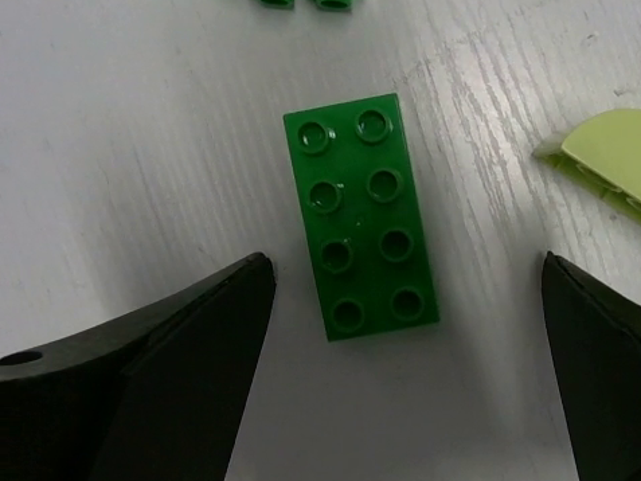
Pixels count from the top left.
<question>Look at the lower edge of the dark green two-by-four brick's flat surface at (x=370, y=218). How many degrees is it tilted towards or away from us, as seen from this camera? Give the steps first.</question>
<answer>Normal (right, down, forward): [-0.21, 0.10, -0.97]
Result: away by 4 deg</answer>
